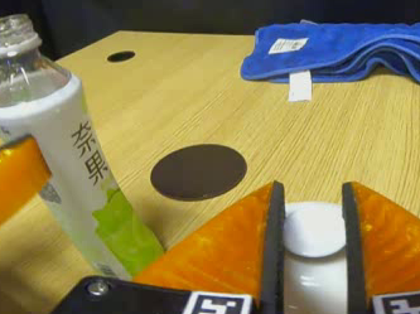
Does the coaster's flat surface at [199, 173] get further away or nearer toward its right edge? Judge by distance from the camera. Nearer.
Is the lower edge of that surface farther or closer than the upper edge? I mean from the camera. Closer.
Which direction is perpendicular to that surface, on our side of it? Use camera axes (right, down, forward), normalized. [-0.25, -0.76, -0.60]
